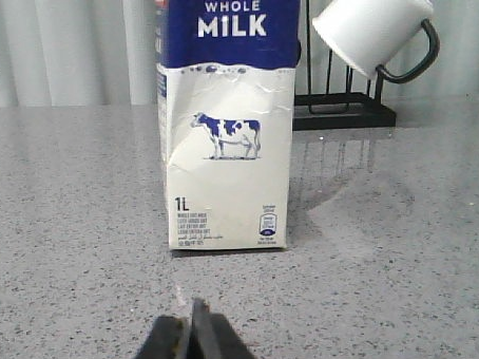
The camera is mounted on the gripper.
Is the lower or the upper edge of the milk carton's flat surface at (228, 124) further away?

The lower edge.

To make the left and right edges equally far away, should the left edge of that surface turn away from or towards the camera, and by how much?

Turn it 4 degrees away from the camera.

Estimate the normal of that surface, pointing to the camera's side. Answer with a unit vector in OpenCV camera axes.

(0.08, 0.30, -0.95)

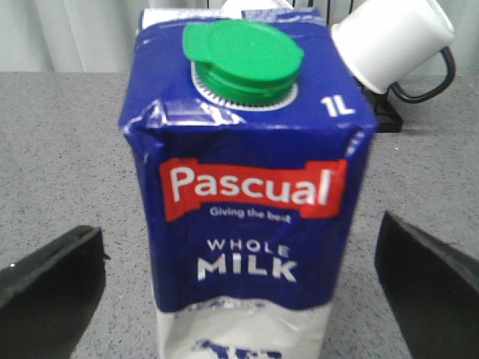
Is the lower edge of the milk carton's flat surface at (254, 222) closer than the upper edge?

No.

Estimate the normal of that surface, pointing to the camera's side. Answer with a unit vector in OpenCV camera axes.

(-0.02, 0.60, -0.80)

